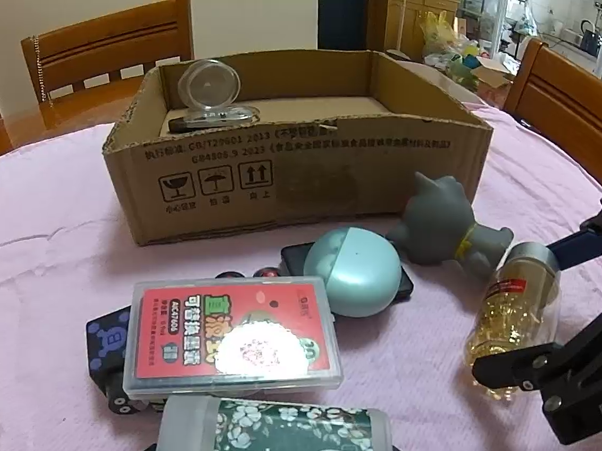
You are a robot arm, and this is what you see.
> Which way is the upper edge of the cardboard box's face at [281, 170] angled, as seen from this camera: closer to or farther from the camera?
closer
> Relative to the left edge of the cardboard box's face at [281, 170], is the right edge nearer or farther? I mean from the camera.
farther
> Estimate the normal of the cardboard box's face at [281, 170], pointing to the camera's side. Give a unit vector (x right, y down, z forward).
x=0.19, y=0.60, z=-0.78
